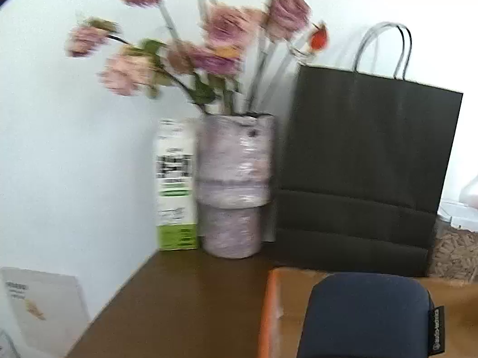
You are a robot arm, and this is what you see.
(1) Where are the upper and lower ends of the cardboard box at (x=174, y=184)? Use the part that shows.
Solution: (x=177, y=118) and (x=176, y=250)
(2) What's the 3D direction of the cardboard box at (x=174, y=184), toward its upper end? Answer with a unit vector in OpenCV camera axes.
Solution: [0.04, -0.98, -0.19]
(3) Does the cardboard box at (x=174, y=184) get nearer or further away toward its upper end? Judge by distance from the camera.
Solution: Nearer.
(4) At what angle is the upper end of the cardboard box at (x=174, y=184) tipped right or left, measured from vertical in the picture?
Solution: 0 deg.
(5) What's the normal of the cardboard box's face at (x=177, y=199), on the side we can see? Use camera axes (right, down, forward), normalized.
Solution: [-0.04, 0.21, -0.98]
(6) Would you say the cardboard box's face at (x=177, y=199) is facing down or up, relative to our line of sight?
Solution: Down.
